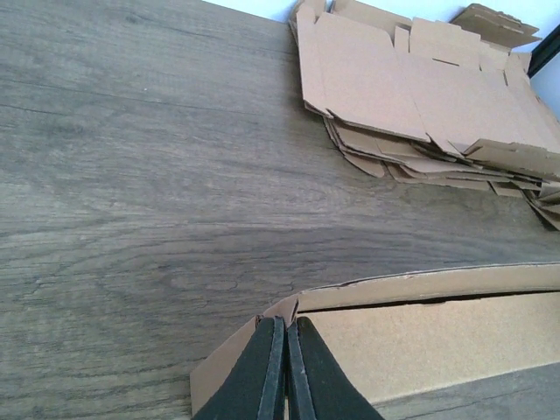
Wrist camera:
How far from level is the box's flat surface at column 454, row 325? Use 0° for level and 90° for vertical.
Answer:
14°
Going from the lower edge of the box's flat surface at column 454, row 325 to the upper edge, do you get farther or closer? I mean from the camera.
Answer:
farther
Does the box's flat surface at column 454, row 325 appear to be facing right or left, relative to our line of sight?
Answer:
right
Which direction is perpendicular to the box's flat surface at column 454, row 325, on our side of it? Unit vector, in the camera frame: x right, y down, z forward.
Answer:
[0.31, -0.36, -0.88]
